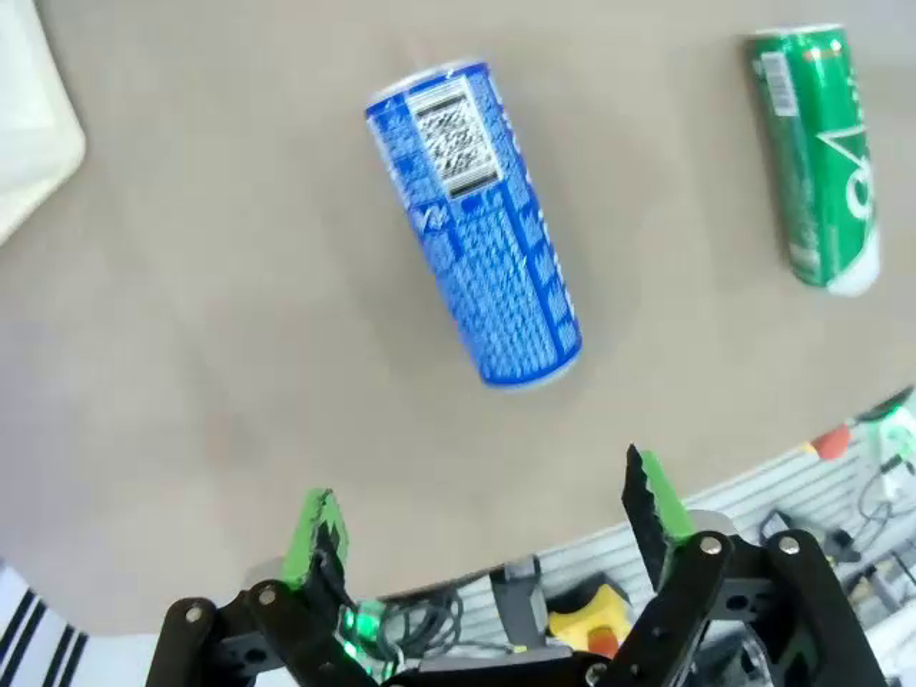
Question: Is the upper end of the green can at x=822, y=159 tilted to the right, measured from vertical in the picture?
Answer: No

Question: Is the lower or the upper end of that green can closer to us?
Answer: Upper

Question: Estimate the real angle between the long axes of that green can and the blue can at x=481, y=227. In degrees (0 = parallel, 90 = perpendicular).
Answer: 1°

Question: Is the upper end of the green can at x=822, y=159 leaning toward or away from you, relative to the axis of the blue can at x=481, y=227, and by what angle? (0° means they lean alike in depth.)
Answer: Away by 1°

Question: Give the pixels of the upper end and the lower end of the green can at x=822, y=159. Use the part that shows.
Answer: x=791, y=26 and x=836, y=295

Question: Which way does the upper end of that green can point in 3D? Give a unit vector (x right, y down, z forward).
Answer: [-0.35, -0.85, -0.39]

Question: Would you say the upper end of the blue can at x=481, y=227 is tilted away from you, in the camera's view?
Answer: No

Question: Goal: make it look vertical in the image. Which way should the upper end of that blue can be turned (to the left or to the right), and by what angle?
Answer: Turn it right by 20°

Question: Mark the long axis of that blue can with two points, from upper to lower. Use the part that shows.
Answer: x=422, y=72 and x=536, y=383

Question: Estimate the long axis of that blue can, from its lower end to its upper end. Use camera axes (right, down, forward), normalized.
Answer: [-0.35, -0.84, -0.41]

